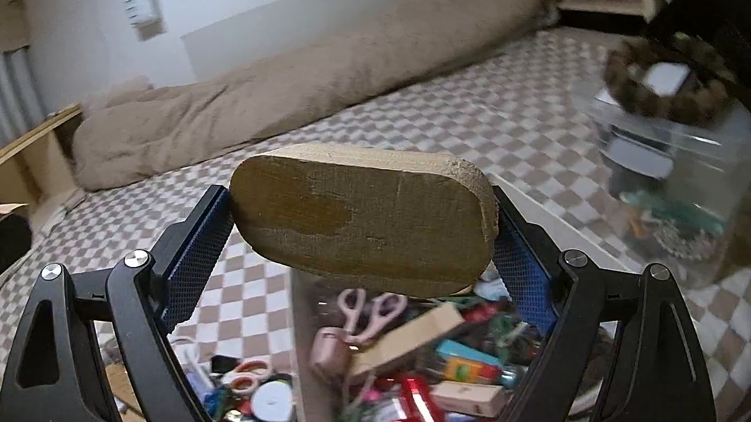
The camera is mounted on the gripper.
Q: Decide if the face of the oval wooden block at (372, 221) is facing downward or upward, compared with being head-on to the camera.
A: Down
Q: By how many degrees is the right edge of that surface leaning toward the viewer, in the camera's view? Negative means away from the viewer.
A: 18
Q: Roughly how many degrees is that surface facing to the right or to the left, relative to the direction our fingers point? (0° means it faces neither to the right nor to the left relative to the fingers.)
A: Left by 18°
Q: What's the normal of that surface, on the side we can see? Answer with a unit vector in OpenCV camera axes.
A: [-0.26, 0.48, -0.84]
